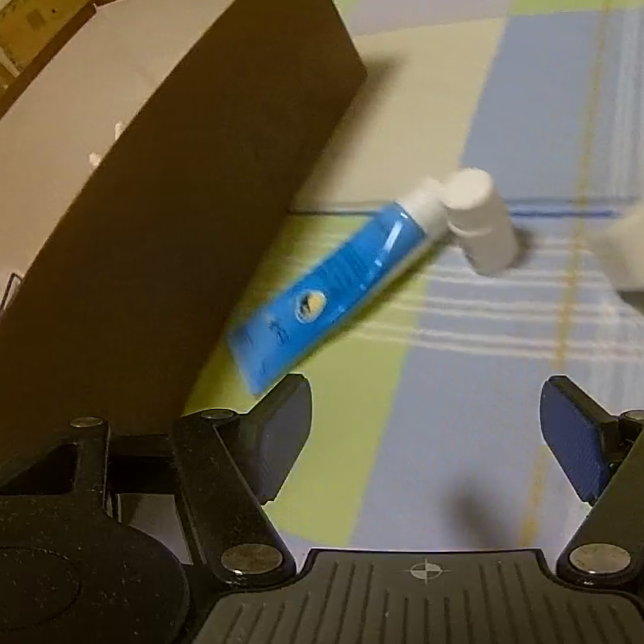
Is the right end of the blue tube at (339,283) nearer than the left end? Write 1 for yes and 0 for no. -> 1
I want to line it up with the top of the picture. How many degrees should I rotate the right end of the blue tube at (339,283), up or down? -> turn it 40° down
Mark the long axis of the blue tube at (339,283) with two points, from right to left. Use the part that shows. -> (447,194) and (233,373)
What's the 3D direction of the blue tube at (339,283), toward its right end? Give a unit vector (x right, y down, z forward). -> (0.75, -0.62, -0.25)
